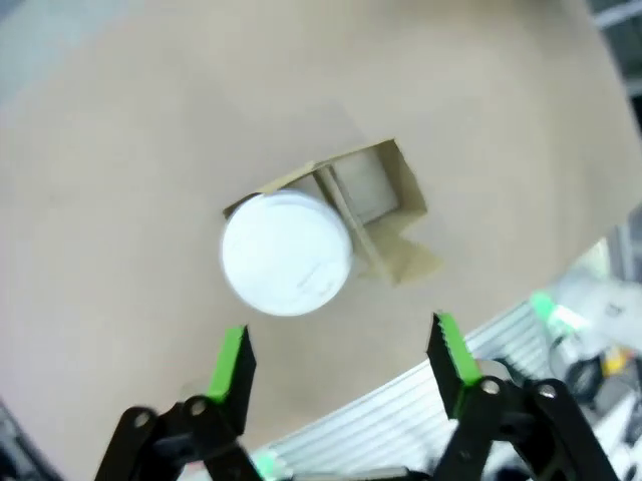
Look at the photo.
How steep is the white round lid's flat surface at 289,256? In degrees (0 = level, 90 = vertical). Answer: 4°
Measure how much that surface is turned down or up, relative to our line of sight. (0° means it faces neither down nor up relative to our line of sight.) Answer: 12° down
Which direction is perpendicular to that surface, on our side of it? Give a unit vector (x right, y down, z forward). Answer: (0.06, 0.17, -0.98)
